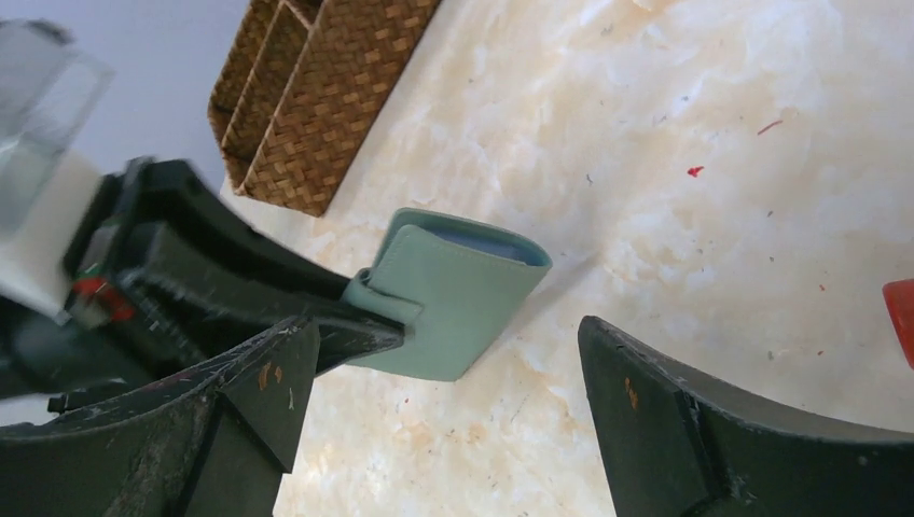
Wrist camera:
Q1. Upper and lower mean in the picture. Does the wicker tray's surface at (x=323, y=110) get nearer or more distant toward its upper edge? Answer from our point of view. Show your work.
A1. Normal (right, down, forward): (0.47, 0.62, -0.63)
Result: nearer

